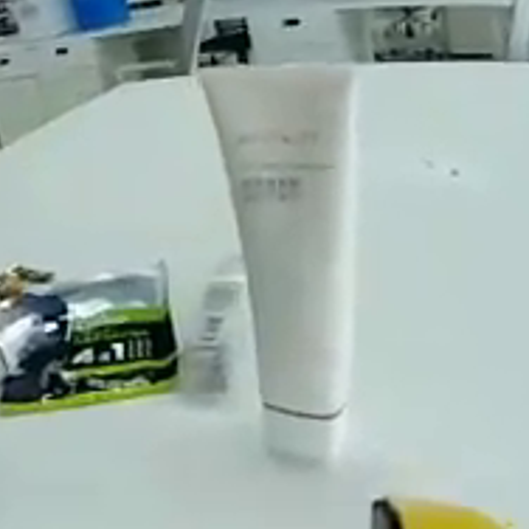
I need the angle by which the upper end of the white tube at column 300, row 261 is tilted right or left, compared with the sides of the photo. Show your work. Ends: upper column 280, row 60; lower column 301, row 463
Result: 3° left
